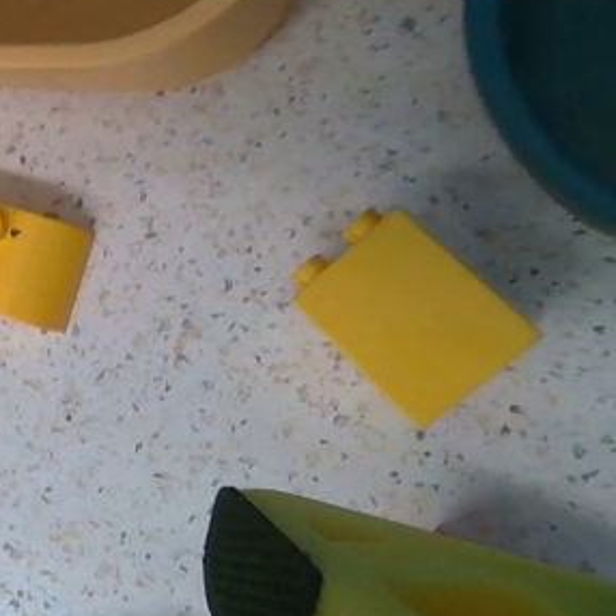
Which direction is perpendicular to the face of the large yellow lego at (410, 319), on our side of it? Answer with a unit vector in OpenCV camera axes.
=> (-0.10, -0.07, -0.99)
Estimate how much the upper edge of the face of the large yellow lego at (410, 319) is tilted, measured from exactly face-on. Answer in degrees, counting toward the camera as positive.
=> -3
